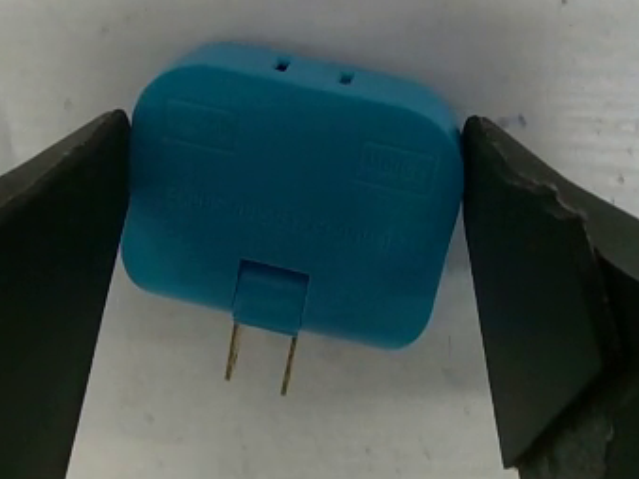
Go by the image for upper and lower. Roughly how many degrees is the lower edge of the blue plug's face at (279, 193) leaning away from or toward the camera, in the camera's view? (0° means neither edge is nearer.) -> 25° away from the camera
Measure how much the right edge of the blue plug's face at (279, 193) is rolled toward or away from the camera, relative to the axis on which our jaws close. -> 7° toward the camera
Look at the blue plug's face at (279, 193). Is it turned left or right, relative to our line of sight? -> Left
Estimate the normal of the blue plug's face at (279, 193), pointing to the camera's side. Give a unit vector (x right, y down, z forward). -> (-0.14, 0.47, -0.87)
